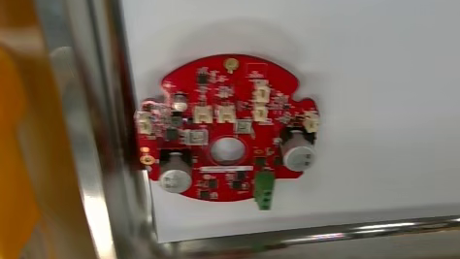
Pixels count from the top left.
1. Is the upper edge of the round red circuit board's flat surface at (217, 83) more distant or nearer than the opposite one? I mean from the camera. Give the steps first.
Normal (right, down, forward): [0.08, 0.56, -0.82]
Result: Nearer
